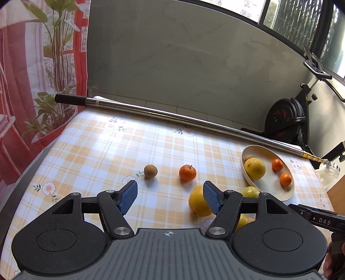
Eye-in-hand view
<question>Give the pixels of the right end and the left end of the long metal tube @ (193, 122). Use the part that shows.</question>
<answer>(325, 162) and (55, 97)</answer>
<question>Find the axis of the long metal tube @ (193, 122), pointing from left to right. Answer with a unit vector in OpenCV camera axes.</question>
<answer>x=0.97, y=0.21, z=0.10</answer>
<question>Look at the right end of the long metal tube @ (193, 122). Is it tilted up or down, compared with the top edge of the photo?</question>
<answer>Down.</answer>
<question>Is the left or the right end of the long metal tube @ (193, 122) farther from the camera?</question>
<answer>Right.</answer>
